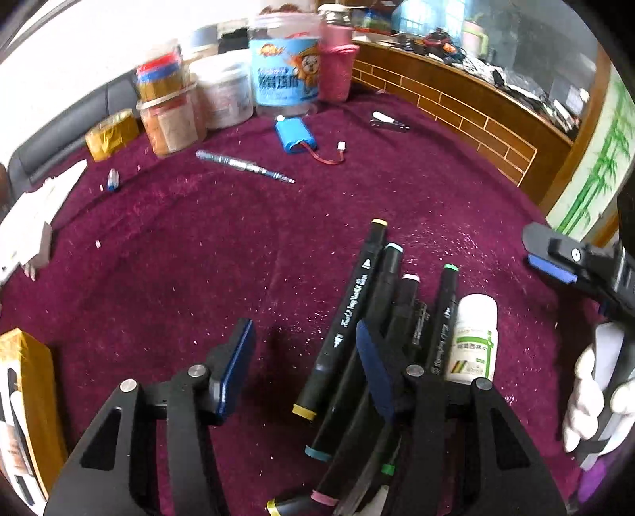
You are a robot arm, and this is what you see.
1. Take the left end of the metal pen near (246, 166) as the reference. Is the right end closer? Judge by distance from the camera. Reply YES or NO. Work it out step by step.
Ends: right (295, 182); left (196, 153)
Axis, left to right (right, down, forward): x=0.89, y=0.40, z=-0.20
Result: YES
